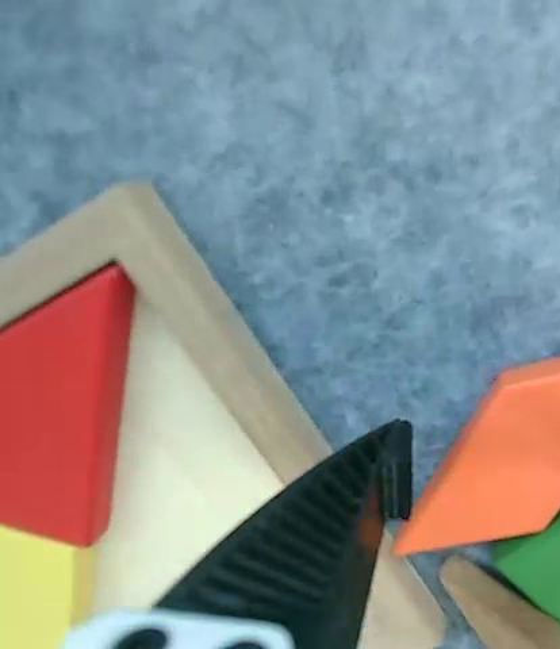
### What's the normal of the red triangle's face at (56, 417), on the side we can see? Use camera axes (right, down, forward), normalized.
[-0.33, 0.34, -0.88]

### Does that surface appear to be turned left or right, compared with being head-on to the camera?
left

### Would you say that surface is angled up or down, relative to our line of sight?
down

